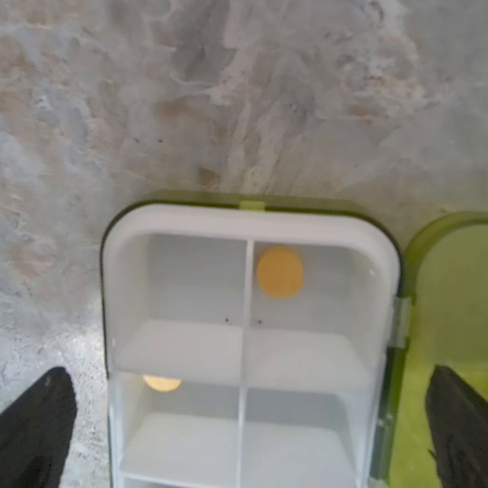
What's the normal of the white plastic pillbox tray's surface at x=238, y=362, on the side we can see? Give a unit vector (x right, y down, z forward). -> (-0.06, 0.41, -0.91)
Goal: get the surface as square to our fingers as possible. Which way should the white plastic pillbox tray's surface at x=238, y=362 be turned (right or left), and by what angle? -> Turn it right by 3 degrees.
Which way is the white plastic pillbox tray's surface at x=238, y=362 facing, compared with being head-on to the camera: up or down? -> Down.
